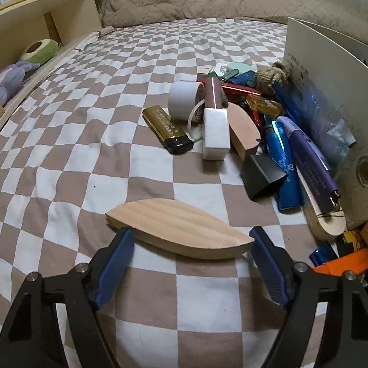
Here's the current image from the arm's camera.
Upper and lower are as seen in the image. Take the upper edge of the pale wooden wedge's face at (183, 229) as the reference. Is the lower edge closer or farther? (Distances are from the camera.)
closer
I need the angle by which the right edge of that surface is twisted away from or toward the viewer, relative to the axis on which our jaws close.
toward the viewer by 5°
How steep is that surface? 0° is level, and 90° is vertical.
7°
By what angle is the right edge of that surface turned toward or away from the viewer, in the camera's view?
toward the viewer by 6°
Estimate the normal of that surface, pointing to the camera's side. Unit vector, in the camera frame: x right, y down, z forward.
[-0.10, -0.63, -0.77]
